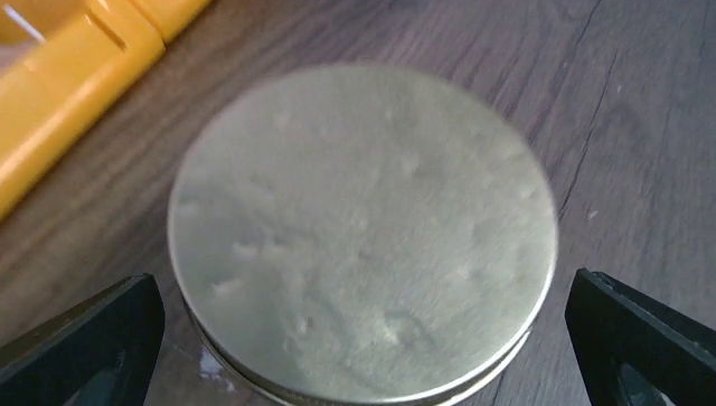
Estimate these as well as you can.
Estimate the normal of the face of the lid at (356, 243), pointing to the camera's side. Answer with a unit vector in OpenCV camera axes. (0.03, -0.51, -0.86)
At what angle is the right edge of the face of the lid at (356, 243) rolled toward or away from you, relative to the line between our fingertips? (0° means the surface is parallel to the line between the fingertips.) 3° away
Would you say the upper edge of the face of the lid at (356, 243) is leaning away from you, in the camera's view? yes
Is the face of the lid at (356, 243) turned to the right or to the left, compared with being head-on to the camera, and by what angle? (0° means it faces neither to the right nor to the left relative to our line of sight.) 2° right
